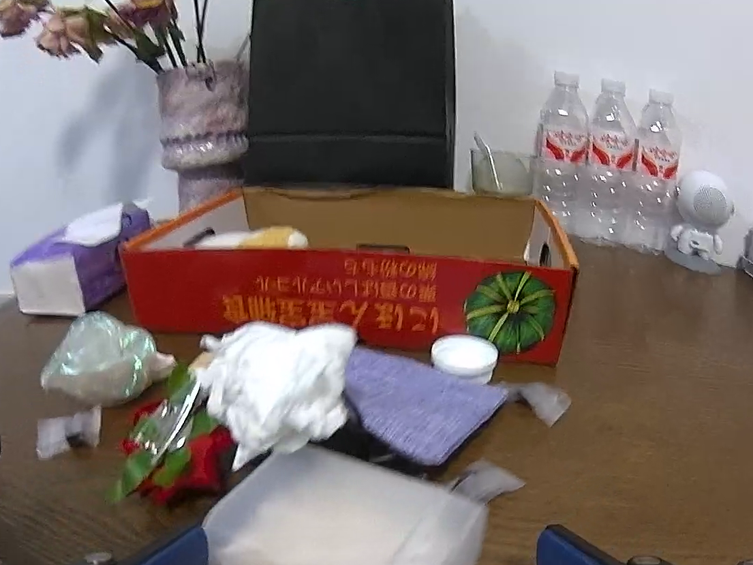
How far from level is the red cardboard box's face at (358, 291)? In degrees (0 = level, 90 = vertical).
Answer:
87°
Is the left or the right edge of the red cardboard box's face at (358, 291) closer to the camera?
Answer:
The right edge
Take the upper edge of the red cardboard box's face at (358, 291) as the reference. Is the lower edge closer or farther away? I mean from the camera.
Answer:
Farther away
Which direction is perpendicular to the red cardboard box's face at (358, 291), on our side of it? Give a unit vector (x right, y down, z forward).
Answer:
(-0.19, 0.39, -0.90)
